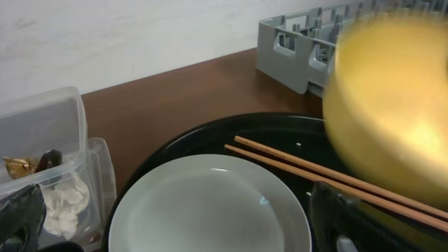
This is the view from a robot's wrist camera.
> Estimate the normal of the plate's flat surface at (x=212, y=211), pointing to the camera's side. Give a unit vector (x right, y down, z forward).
[-0.03, -0.81, -0.58]
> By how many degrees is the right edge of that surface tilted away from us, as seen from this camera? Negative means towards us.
-3
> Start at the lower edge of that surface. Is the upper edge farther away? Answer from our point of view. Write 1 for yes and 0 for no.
1
